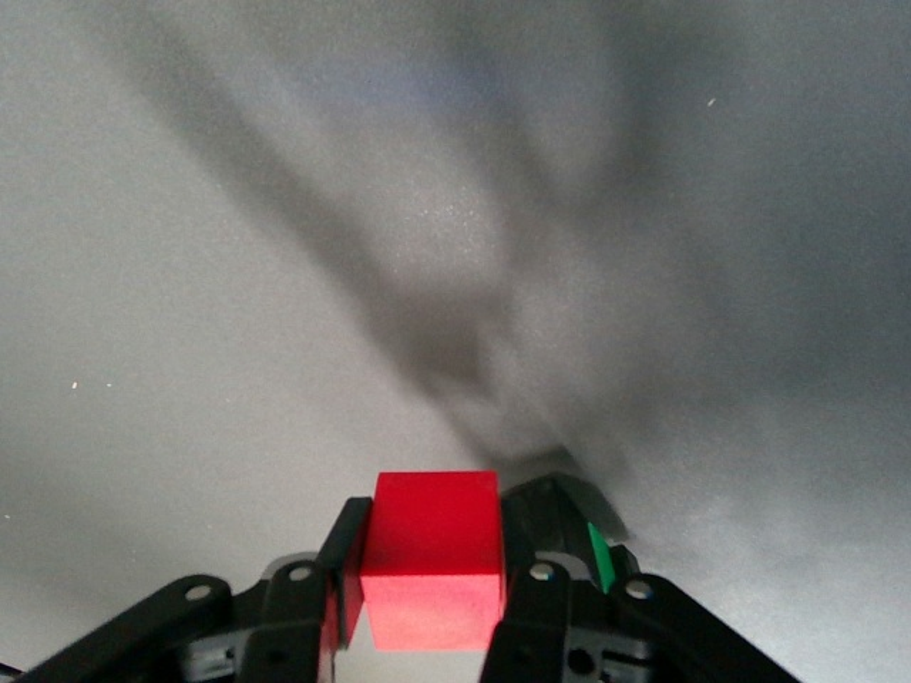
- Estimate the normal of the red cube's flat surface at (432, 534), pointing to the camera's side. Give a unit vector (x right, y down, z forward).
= [-0.03, -0.85, -0.53]
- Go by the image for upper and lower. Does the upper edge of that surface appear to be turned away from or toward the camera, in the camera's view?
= away
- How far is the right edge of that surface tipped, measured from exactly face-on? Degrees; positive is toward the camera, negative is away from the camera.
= 4
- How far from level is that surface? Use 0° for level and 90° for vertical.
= 86 deg
